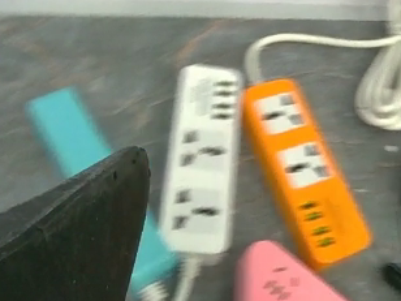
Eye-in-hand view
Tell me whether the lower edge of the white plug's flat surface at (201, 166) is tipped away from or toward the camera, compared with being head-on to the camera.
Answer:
Toward the camera
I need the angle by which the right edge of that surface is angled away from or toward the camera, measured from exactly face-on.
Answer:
6 degrees away from the camera
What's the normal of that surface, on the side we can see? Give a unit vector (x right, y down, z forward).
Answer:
[0.09, -0.43, -0.90]
